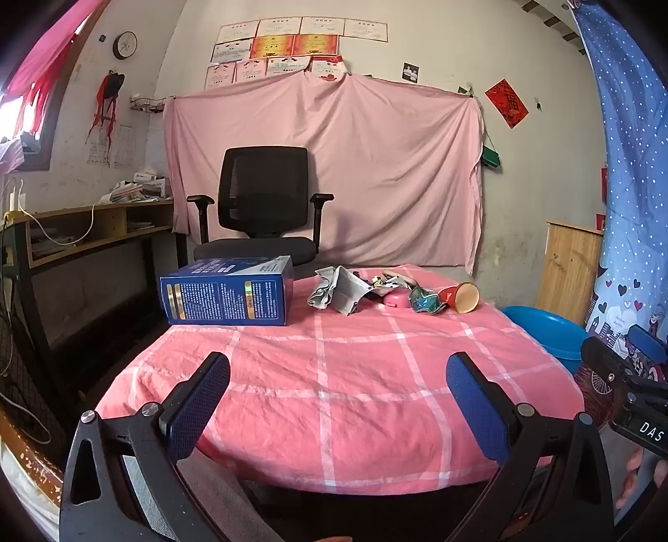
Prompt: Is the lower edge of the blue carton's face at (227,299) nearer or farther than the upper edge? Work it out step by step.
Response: Normal (right, down, forward): [0.09, 0.23, -0.97]
Result: Farther

